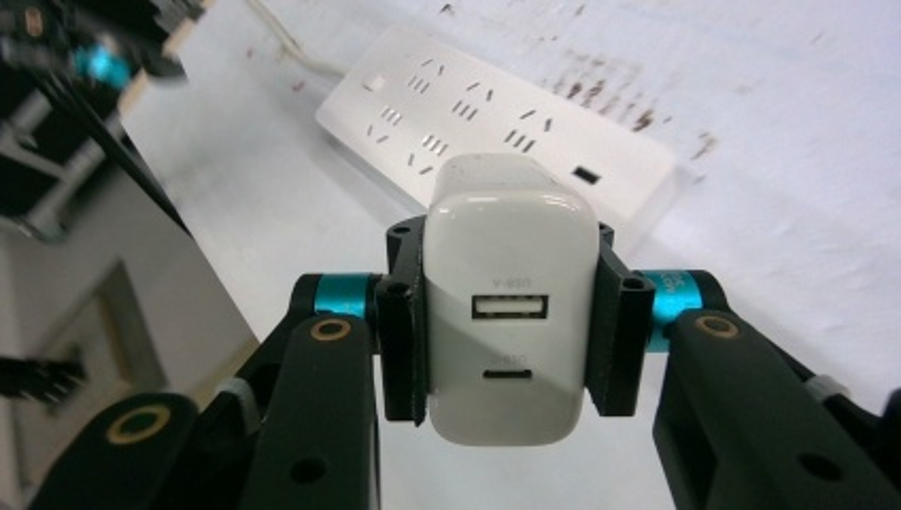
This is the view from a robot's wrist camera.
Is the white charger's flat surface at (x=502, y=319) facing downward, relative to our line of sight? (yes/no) Yes
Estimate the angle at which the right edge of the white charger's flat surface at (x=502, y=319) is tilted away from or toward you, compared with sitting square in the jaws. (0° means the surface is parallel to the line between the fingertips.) 0°
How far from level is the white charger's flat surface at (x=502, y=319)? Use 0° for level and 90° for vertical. 45°
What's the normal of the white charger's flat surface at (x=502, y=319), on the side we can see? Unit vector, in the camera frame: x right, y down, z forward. [0.00, 0.28, -0.96]
